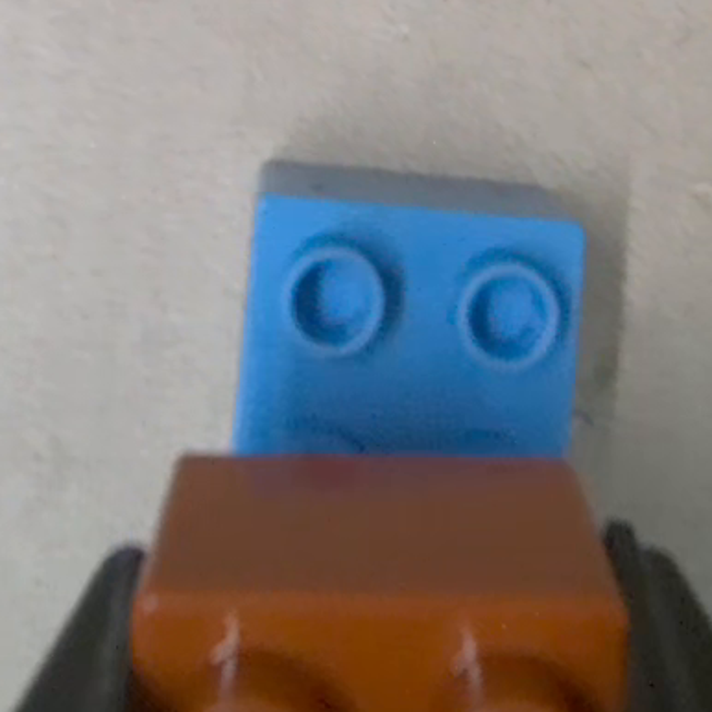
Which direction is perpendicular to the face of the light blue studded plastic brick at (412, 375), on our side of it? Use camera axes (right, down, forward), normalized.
[0.04, 0.25, -0.97]
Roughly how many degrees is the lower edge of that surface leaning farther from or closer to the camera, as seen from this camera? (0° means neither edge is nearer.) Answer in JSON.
{"direction": "farther", "degrees": 15}
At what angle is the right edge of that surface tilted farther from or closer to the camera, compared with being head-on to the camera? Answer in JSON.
{"direction": "farther", "degrees": 5}
